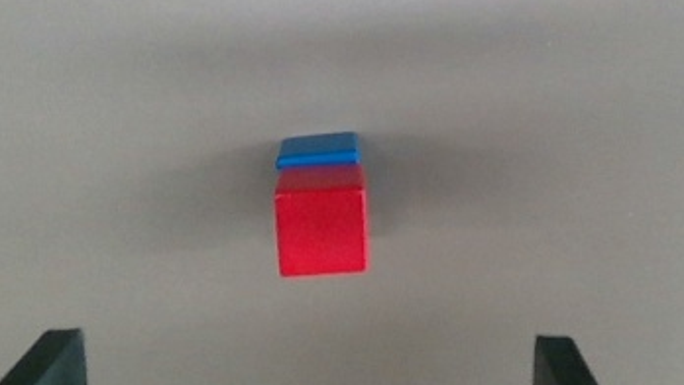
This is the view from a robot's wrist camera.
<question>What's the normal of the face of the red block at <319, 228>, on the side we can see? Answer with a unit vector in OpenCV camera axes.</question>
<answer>(0.02, 0.30, -0.95)</answer>
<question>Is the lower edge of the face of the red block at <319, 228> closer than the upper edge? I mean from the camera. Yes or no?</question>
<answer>No</answer>
